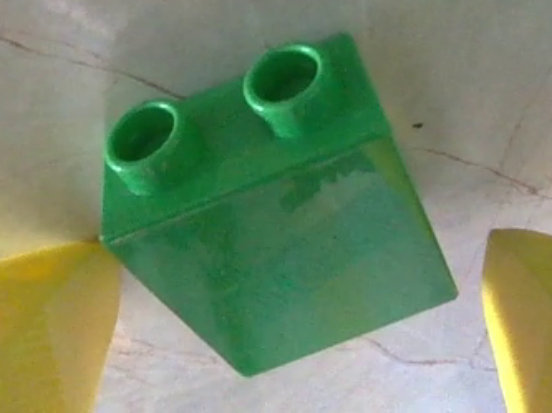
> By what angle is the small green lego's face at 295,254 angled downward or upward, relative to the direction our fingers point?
Down by 11 degrees
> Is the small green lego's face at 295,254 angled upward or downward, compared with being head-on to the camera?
Down
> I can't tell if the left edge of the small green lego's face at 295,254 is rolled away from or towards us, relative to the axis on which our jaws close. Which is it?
Towards
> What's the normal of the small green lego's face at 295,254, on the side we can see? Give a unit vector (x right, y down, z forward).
[0.17, 0.79, -0.60]
